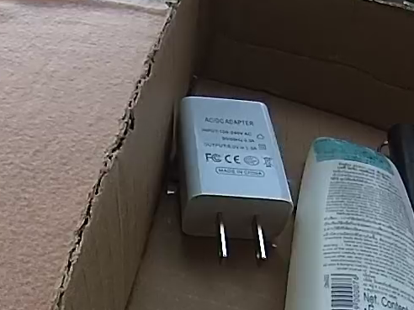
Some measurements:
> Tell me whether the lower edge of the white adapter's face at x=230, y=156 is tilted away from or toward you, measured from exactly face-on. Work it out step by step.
Normal (right, down, forward): (0.16, -0.67, -0.72)
Result: Toward me
